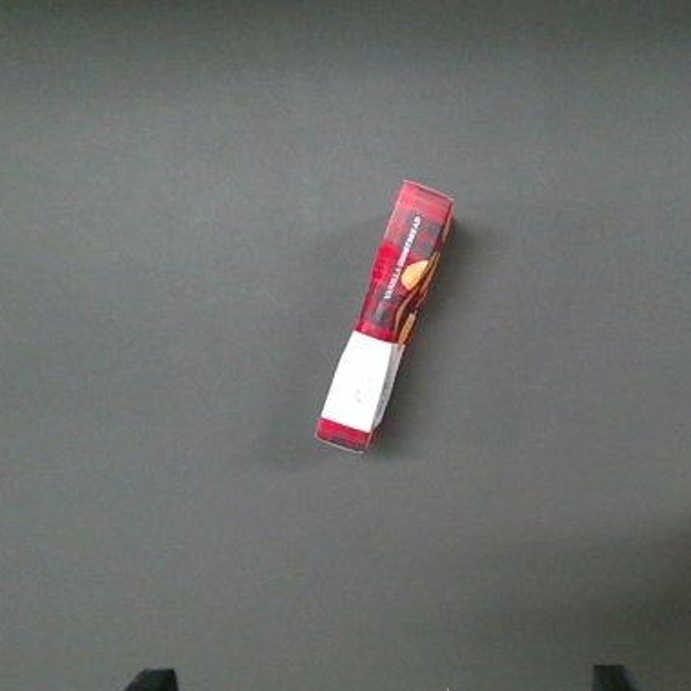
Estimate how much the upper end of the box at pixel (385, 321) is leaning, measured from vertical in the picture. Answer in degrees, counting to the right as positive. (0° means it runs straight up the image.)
20

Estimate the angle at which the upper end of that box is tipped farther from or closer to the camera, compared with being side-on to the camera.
4° closer

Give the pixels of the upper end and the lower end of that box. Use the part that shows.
(433, 189) and (339, 447)

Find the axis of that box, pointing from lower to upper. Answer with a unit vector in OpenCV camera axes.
[0.34, -0.93, -0.12]

